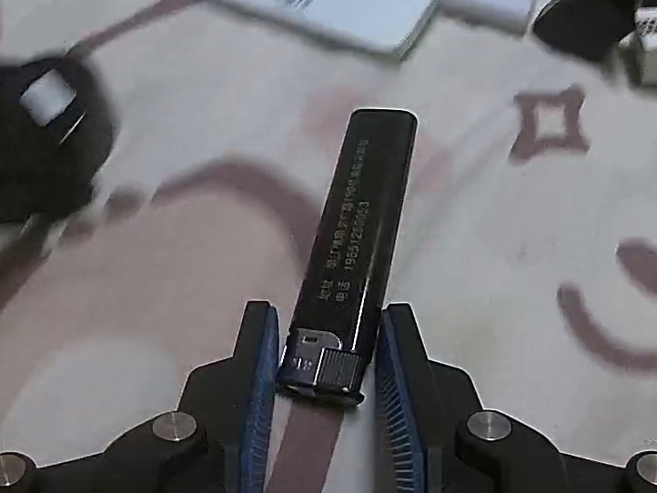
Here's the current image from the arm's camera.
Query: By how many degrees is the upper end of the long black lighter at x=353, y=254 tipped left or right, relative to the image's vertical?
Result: 14 degrees right
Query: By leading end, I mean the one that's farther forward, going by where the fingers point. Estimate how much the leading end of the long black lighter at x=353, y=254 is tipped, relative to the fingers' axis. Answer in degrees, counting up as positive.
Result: 42
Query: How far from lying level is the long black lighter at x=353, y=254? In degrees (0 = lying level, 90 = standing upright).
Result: 1 degree
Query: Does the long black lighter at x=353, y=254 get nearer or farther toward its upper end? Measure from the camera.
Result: farther
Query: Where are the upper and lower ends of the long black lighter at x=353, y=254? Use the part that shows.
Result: x=387, y=106 and x=316, y=401
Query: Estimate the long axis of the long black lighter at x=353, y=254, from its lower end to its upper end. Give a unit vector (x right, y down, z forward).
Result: x=0.23, y=-0.87, z=0.43
